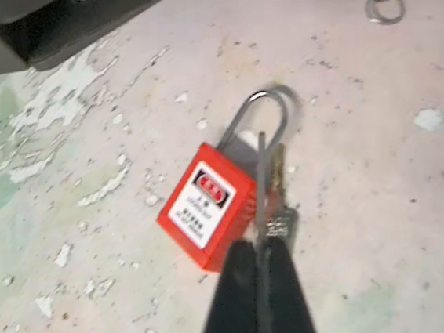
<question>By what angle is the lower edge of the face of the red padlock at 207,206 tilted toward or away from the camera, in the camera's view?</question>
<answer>10° toward</answer>
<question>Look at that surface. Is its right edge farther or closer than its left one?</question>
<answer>Closer</answer>
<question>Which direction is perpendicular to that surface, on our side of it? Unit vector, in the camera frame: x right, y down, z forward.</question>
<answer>x=-0.46, y=-0.21, z=-0.86</answer>
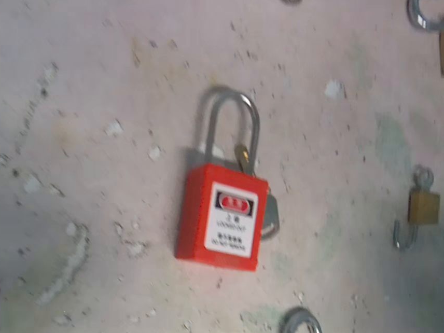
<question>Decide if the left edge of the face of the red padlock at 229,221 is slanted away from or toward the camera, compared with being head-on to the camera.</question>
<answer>Toward</answer>
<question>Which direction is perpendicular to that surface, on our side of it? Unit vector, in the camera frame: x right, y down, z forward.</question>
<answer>x=0.55, y=-0.19, z=-0.82</answer>
